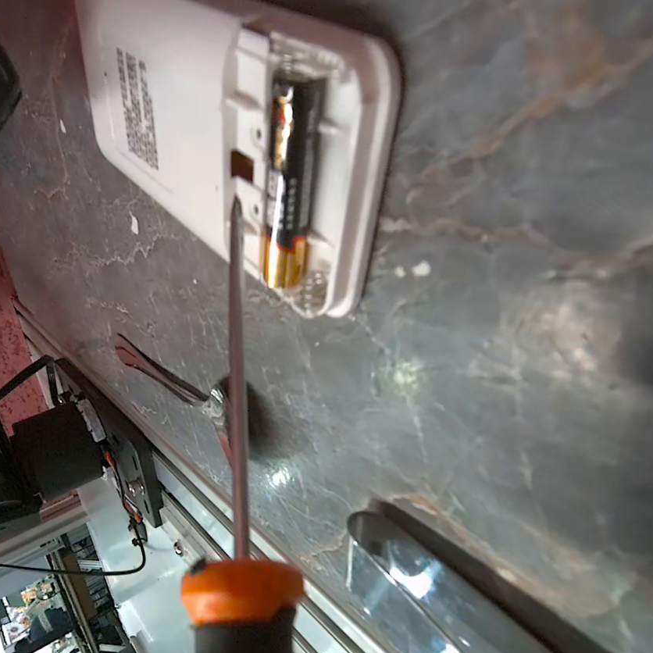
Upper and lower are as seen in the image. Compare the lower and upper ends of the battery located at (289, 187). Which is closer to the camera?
upper
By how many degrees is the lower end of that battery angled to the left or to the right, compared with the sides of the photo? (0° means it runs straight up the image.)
left by 4°
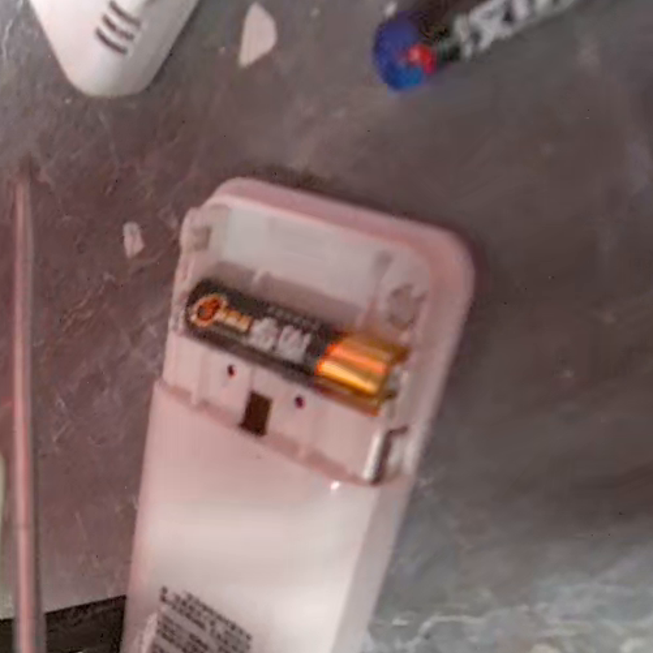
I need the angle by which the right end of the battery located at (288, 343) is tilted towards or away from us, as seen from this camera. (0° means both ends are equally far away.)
towards by 35°
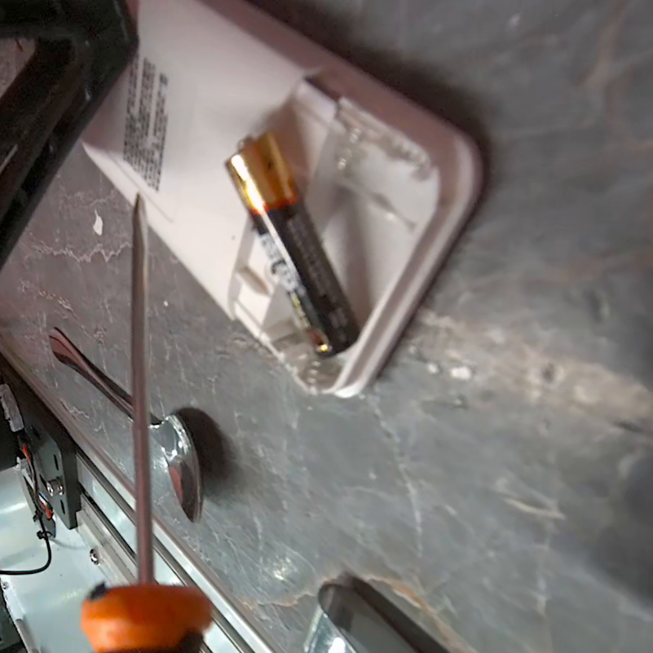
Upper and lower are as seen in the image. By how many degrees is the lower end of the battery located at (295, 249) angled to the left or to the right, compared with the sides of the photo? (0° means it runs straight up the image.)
right by 24°
